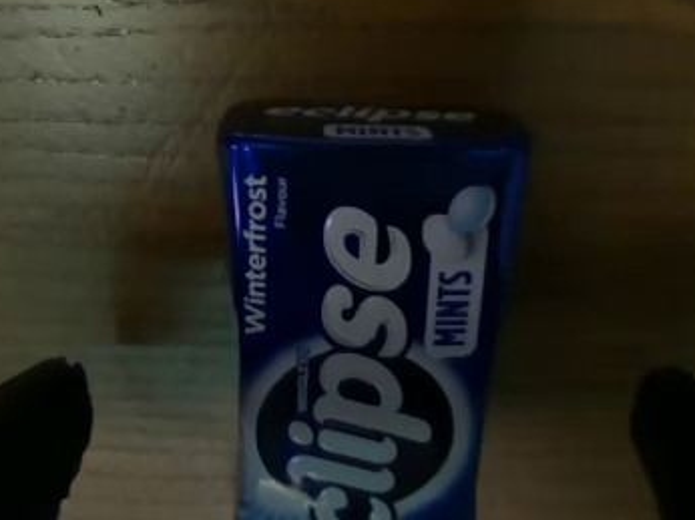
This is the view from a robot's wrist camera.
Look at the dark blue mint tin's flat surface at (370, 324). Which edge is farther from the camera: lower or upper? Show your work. Normal (right, down, forward): x=0.02, y=0.39, z=-0.92
Result: The lower edge
